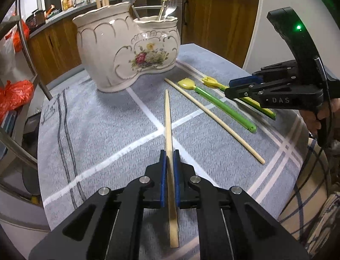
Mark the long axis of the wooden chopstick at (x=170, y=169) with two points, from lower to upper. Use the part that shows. (x=174, y=248) and (x=166, y=89)
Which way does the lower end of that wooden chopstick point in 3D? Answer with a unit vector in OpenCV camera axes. x=0.05, y=0.82, z=-0.58
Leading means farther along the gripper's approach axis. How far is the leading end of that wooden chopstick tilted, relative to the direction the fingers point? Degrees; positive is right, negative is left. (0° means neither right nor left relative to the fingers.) -3
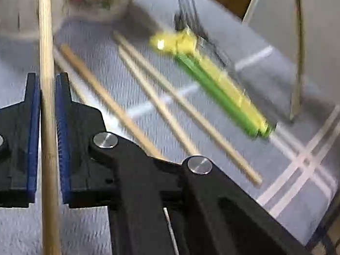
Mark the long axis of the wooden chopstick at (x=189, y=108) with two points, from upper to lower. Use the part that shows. (x=112, y=32) and (x=261, y=184)
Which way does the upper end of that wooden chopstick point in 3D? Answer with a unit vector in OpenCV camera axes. x=-0.65, y=-0.71, z=0.25
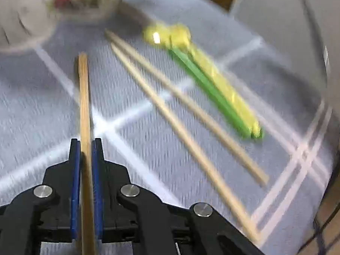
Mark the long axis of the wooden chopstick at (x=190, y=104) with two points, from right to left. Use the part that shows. (x=267, y=184) and (x=105, y=31)
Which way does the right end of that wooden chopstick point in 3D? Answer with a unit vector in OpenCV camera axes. x=0.69, y=0.69, z=-0.20
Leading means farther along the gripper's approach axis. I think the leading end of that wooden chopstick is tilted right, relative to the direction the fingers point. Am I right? no
